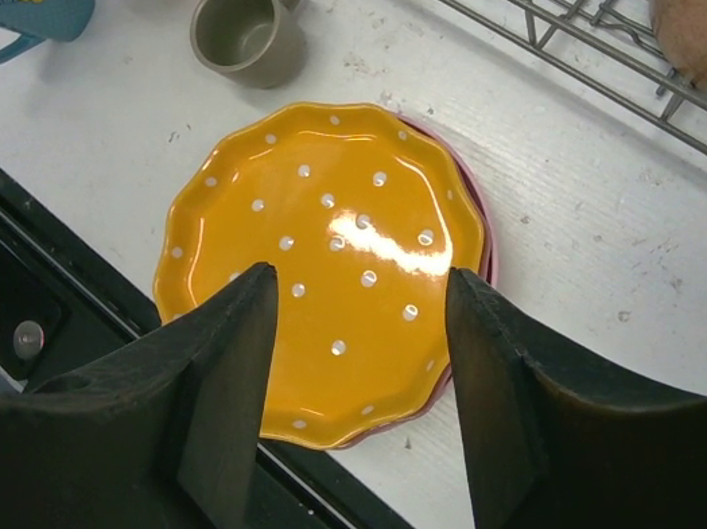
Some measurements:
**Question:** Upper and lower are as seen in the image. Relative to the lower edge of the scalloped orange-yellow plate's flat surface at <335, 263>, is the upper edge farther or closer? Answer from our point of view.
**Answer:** farther

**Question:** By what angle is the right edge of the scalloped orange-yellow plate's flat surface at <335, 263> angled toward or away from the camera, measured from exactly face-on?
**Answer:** 19° toward

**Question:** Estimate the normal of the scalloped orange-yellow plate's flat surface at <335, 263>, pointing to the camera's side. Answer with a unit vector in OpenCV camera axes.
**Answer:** (-0.29, -0.15, -0.94)

